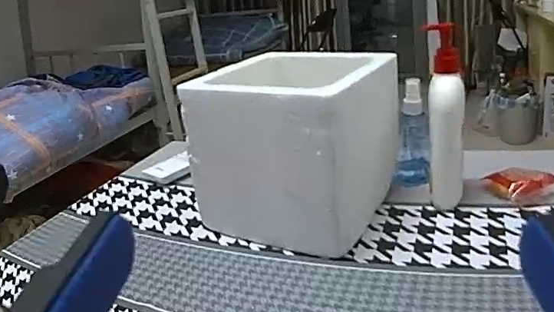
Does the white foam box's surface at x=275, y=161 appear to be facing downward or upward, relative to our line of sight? down
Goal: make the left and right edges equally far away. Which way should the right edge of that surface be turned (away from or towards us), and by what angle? turn it away from us by 34°
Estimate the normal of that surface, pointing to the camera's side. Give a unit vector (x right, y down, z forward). [-0.51, 0.37, -0.78]
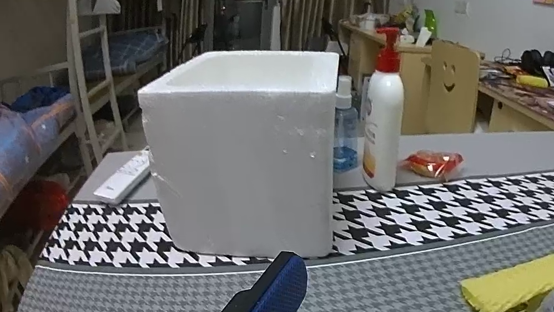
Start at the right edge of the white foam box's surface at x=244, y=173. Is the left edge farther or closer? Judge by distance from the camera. farther
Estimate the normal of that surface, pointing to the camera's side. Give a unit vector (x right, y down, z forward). [-0.16, 0.44, -0.88]
